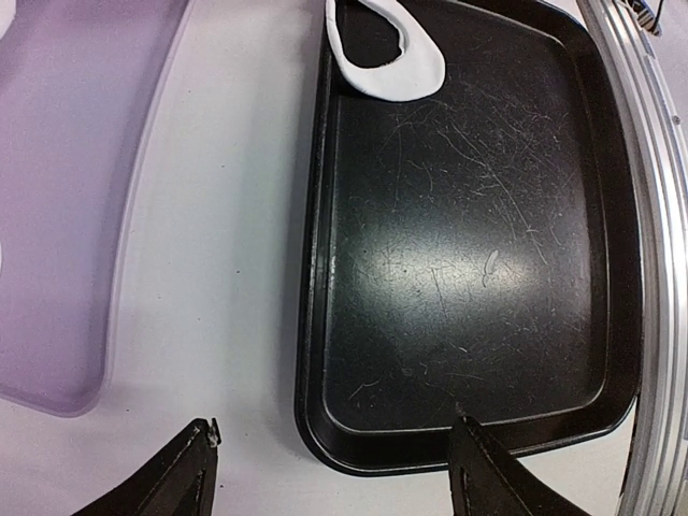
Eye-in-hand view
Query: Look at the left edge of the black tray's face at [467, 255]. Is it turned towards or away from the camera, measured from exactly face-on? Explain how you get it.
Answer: Normal (right, down, forward): [0.17, -0.13, -0.98]
Result: towards
